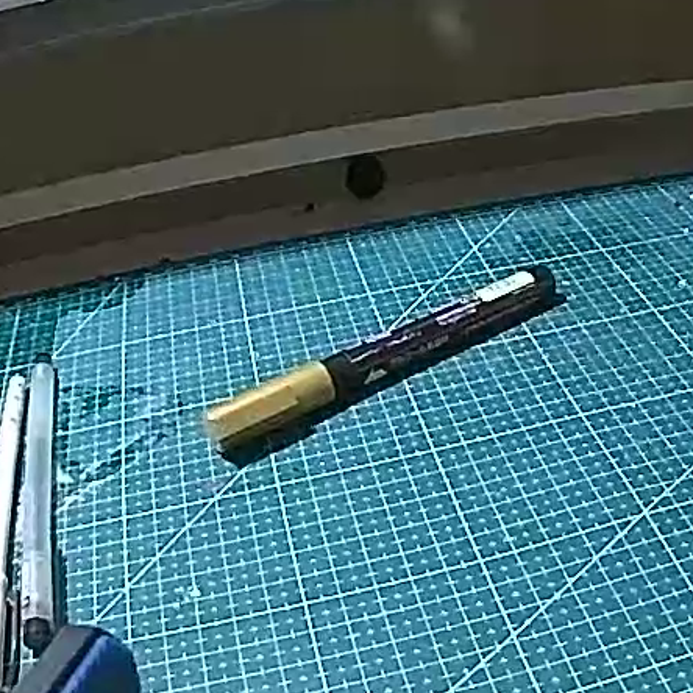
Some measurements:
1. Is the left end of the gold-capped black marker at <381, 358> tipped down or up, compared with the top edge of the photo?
Down
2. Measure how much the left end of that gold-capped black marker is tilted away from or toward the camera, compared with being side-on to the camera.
25 degrees toward the camera
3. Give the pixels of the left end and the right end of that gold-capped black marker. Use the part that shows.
<209, 437> and <555, 281>
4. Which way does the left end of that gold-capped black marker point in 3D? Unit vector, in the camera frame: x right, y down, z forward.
(-0.85, 0.37, -0.39)
